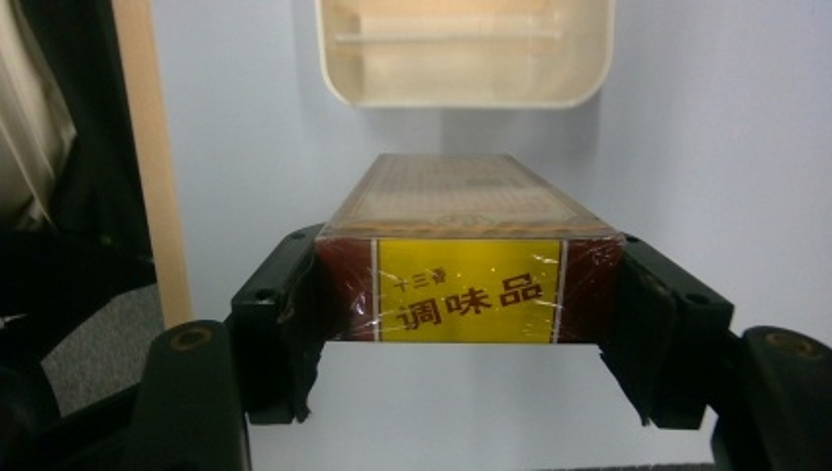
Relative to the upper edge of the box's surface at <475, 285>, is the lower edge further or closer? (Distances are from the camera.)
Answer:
further
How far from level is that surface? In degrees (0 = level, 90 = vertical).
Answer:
4°
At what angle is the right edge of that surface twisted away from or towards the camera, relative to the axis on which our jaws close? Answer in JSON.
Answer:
{"direction": "none", "degrees": 0}
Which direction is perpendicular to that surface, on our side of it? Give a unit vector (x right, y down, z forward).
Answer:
x=0.00, y=0.30, z=-0.95
